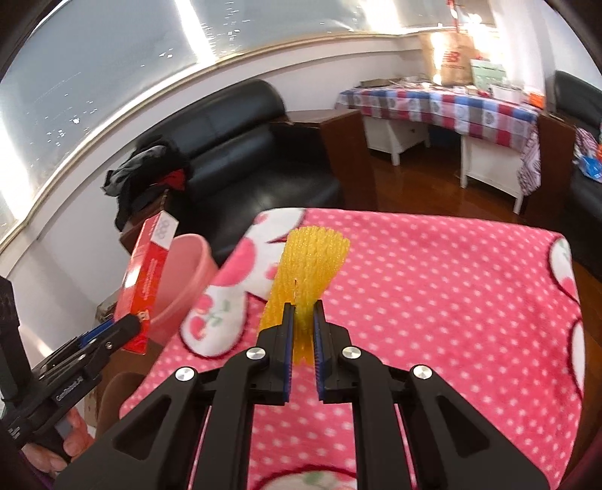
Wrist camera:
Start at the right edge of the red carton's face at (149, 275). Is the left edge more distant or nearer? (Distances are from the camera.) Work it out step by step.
Normal (right, down, forward): (0.84, -0.23, -0.49)
Result: Nearer.
